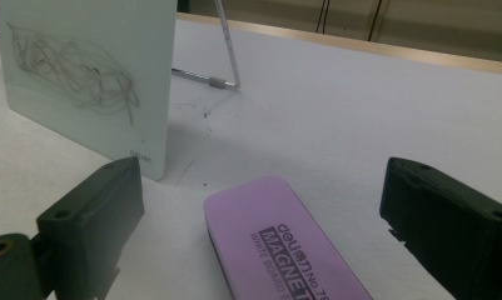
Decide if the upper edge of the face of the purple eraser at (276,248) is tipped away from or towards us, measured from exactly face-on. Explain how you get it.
Normal (right, down, forward): [-0.01, -0.74, -0.67]
Result: away
